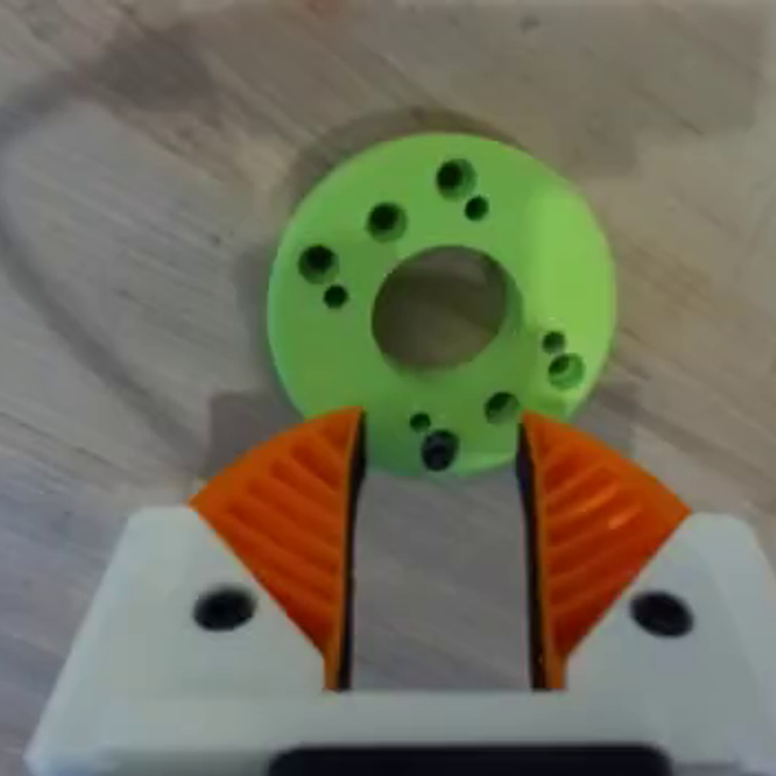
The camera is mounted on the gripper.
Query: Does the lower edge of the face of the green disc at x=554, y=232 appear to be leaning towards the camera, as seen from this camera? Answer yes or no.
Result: no
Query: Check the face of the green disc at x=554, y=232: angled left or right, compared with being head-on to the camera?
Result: right
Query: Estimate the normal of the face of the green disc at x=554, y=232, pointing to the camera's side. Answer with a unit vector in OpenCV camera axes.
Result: x=0.08, y=0.37, z=-0.93
